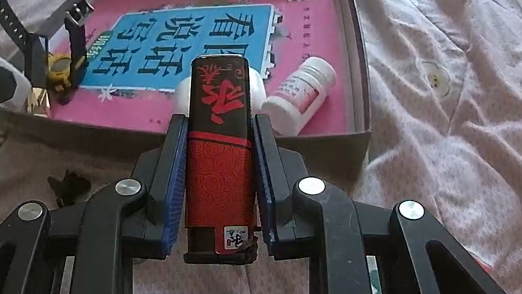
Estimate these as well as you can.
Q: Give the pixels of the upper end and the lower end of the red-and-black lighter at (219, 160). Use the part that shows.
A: (219, 54) and (219, 265)
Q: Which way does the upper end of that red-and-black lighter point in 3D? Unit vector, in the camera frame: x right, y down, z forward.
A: [-0.05, -0.97, 0.22]
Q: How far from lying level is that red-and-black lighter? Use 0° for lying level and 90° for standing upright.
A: 18°.
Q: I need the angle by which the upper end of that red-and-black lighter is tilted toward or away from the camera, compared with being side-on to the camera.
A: 12° away.
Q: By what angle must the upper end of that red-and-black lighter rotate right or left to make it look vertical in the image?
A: 0°.
